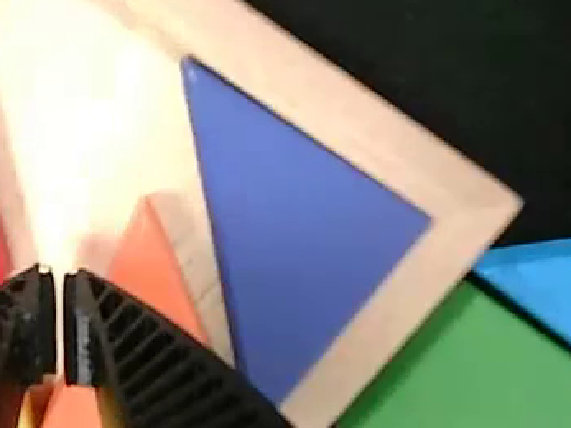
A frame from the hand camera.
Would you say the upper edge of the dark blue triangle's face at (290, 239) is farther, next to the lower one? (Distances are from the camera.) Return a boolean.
False
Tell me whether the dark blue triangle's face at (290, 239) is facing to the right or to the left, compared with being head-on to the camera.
To the right.
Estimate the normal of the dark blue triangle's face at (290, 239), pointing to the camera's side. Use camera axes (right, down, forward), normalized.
(0.18, 0.34, -0.92)
